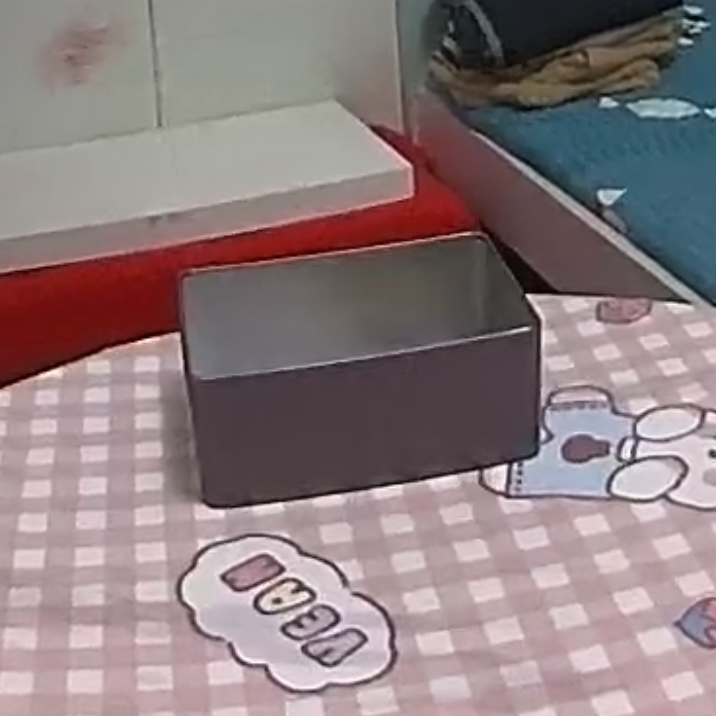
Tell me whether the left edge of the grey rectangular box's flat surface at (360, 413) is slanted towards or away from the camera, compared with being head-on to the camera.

towards

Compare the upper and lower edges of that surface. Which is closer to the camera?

upper

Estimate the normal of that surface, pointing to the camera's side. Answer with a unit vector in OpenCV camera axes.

(0.19, 0.52, -0.84)

